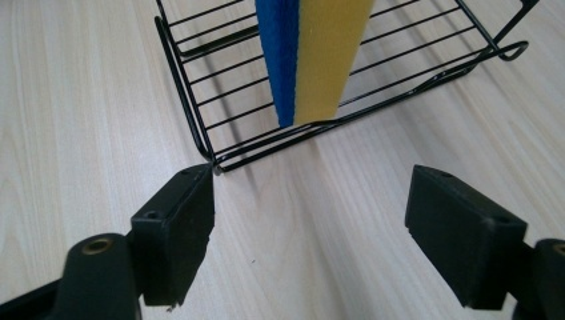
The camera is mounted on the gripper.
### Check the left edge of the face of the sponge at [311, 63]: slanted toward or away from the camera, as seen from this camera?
Toward.

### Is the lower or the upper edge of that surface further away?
Lower.

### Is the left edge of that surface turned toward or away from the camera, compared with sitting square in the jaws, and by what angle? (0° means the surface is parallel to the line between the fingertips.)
Toward by 12 degrees.

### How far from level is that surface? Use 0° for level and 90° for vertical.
88 degrees.

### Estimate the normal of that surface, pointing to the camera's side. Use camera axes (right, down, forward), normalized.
[0.21, 0.94, -0.28]

